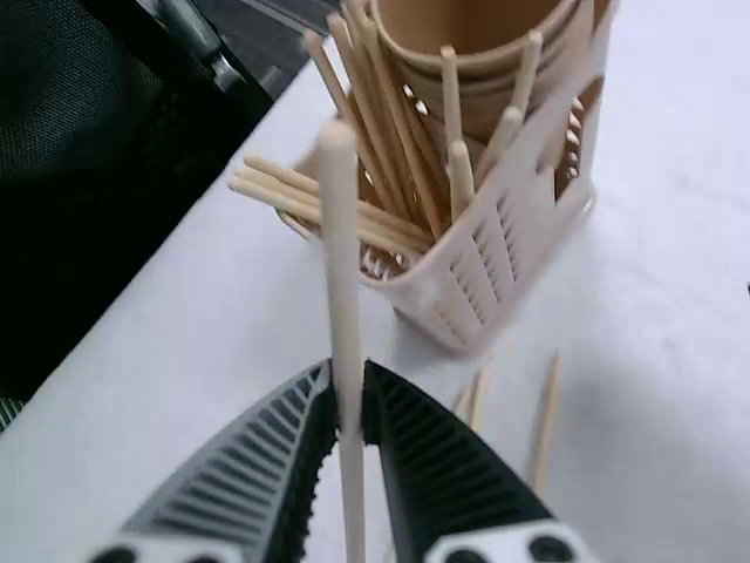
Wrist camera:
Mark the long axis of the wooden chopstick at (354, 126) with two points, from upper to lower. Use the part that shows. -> (308, 31) and (394, 213)
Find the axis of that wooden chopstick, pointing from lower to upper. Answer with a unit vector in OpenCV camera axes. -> (-0.38, -0.66, -0.65)
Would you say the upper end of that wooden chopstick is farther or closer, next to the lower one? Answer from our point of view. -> closer
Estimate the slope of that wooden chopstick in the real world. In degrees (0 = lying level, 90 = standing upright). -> 64 degrees
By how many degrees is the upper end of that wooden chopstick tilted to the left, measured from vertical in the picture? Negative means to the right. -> 25
